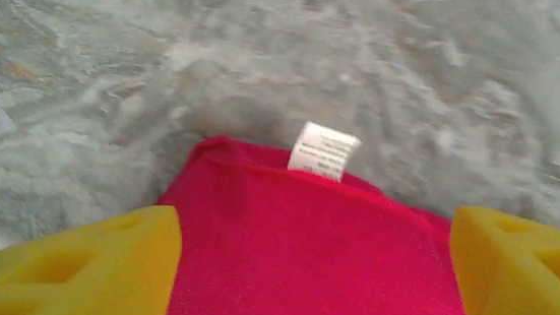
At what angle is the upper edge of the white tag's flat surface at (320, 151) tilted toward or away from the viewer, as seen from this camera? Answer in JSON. {"direction": "toward", "degrees": 22}
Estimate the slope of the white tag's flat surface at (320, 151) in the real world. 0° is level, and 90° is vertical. 23°
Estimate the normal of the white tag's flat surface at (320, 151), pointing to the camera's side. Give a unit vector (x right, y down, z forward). x=-0.01, y=0.38, z=-0.93
